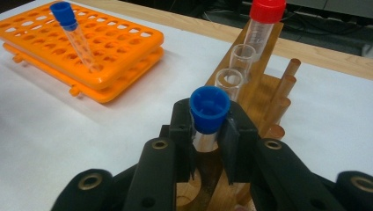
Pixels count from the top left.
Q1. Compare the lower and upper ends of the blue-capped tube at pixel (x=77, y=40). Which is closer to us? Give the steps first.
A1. Ends: lower (x=94, y=72); upper (x=57, y=2)
Axis, upper to lower (right, down, forward): [-0.02, 0.57, 0.82]
Result: Upper.

